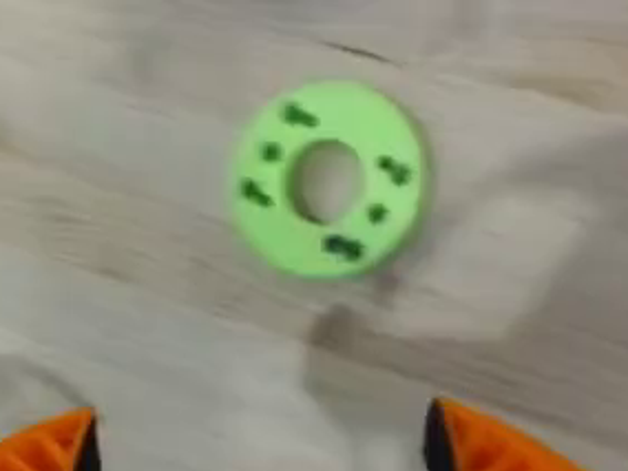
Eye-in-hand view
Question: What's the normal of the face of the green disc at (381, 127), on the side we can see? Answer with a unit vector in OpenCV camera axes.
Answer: x=-0.21, y=-0.02, z=-0.98

